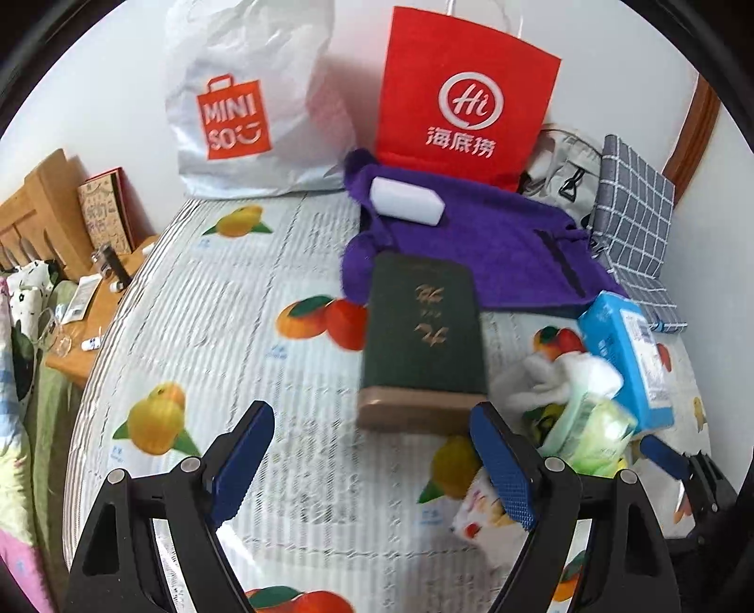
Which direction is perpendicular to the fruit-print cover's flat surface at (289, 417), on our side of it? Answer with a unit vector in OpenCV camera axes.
x=0.13, y=-0.60, z=-0.79

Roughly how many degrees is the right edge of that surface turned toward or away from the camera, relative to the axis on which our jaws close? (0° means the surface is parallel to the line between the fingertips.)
Away from the camera by 6°.

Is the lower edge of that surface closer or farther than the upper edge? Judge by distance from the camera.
Closer.

